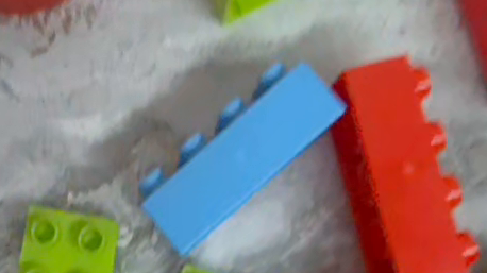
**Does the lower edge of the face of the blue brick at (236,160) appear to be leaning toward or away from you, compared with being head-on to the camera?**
toward me

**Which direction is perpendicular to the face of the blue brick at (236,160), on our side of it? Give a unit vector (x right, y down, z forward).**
[0.09, -0.21, -0.97]

